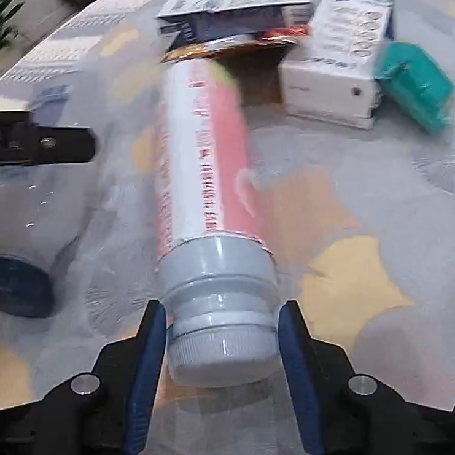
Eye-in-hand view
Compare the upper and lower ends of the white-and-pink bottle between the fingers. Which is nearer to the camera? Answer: lower
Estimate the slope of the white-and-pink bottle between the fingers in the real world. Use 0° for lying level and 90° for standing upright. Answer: 4 deg
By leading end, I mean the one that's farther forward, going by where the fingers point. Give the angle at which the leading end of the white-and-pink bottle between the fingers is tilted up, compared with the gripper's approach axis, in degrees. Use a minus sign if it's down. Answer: 42
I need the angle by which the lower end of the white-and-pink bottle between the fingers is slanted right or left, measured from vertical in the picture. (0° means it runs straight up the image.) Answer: right by 5 deg
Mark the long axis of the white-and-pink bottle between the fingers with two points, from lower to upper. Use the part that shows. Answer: <225, 386> and <194, 59>
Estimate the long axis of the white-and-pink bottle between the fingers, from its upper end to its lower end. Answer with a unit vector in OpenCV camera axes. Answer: [0.10, 0.84, -0.53]
